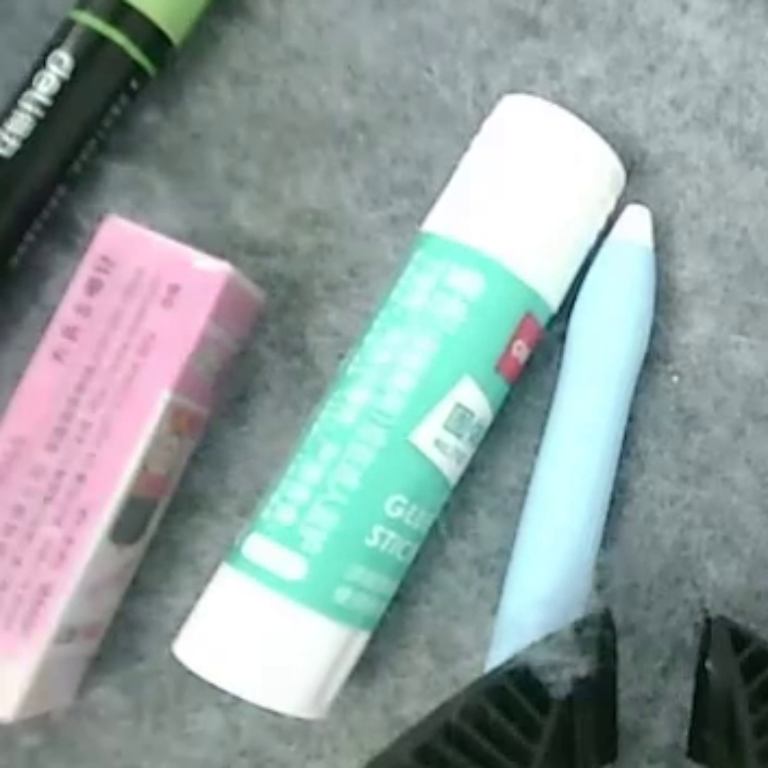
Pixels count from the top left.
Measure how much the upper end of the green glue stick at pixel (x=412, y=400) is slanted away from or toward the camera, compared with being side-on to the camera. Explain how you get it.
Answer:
Ends: upper (x=573, y=116); lower (x=241, y=697)
Axis, lower to upper (right, down, forward): (0.49, -0.87, 0.10)
Result: 6 degrees away
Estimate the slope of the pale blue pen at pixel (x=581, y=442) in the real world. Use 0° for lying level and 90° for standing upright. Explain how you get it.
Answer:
Ends: upper (x=640, y=205); lower (x=521, y=676)
Axis, lower to upper (right, down, forward): (0.27, -0.96, 0.12)
Up: (-0.17, -0.19, -0.97)
Result: 1 degree
